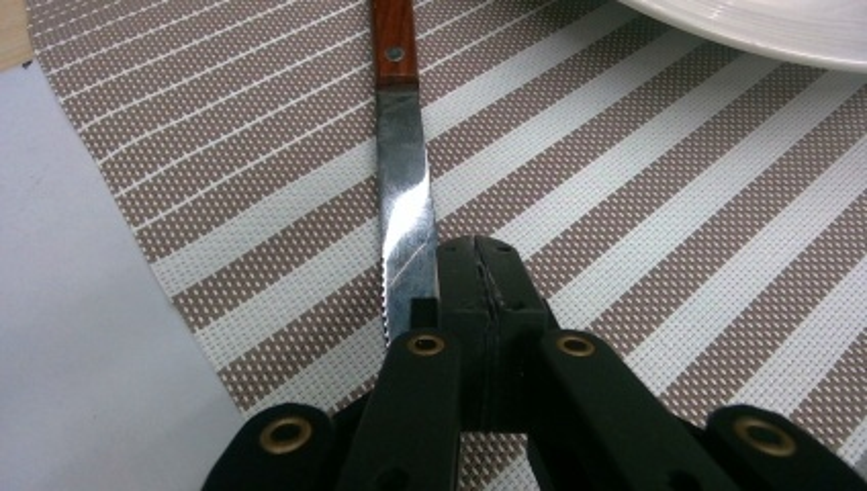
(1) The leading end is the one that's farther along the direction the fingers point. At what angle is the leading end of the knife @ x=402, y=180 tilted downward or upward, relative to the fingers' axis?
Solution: 52° up
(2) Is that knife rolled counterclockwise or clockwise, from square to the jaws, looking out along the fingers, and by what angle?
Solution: 6° CCW
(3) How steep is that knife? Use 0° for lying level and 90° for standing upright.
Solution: 1°
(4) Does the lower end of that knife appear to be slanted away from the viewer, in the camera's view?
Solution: no
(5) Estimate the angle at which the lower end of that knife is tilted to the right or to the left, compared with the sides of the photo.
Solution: 3° right
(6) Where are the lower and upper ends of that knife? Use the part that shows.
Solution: x=411, y=341 and x=392, y=0
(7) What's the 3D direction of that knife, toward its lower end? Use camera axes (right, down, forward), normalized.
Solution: (0.08, 0.93, -0.35)
